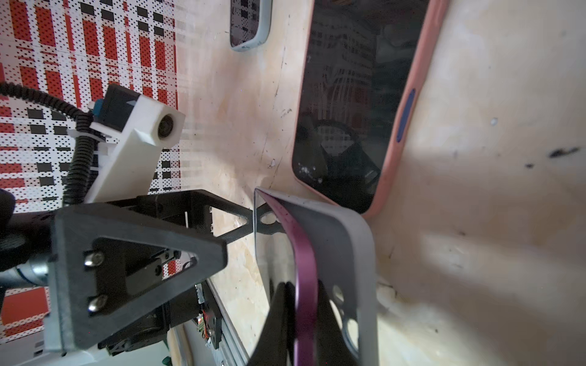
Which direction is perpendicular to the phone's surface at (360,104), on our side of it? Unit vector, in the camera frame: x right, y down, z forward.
x=-0.82, y=0.10, z=-0.57
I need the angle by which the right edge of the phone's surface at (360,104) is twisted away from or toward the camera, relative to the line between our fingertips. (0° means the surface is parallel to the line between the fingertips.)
54 deg toward
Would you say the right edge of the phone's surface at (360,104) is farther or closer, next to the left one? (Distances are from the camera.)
Closer
